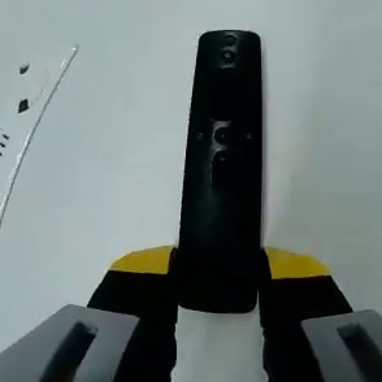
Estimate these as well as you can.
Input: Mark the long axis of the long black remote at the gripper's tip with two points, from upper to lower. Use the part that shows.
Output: 230,30 and 214,312
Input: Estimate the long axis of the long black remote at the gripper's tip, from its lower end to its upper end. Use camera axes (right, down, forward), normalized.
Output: (0.08, -0.99, 0.11)
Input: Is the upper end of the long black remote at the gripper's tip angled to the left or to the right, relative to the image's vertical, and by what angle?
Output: To the right by 3 degrees.
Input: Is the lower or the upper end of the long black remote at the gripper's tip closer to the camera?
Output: The lower end.
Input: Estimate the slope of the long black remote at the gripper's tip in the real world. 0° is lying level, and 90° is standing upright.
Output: 0 degrees.
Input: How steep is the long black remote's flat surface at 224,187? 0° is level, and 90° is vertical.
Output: 5 degrees.
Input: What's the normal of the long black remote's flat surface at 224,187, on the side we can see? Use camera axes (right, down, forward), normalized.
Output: (-0.22, -0.12, -0.97)
